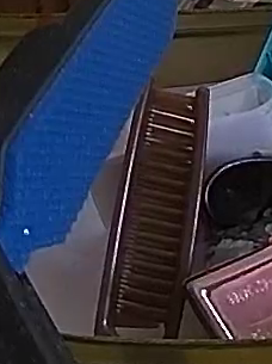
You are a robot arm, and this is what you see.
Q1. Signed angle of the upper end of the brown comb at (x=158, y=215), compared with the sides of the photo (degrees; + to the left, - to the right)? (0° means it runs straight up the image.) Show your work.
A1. Ends: upper (x=175, y=84); lower (x=147, y=345)
Result: -6

